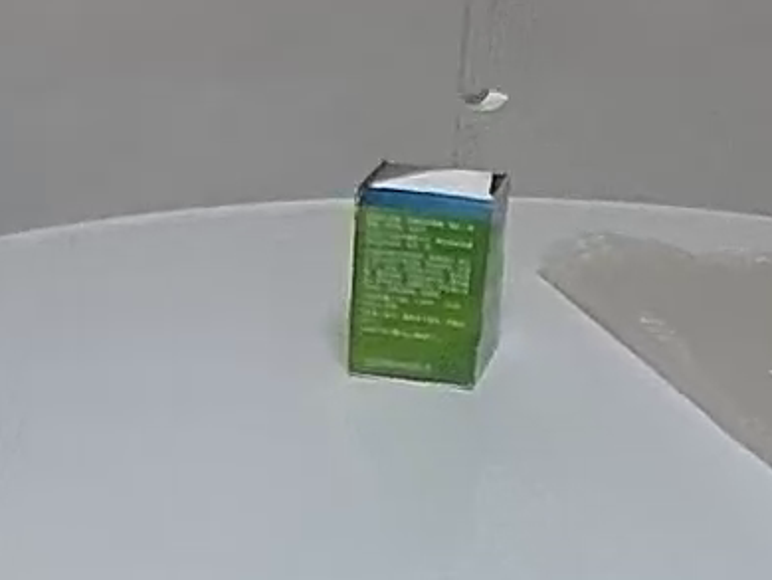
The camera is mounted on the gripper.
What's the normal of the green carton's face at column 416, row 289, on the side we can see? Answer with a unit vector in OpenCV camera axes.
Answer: x=-0.27, y=0.34, z=-0.90
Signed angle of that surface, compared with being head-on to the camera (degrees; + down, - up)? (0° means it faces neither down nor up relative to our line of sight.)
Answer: 20
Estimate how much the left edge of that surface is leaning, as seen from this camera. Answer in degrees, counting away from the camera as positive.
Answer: 15
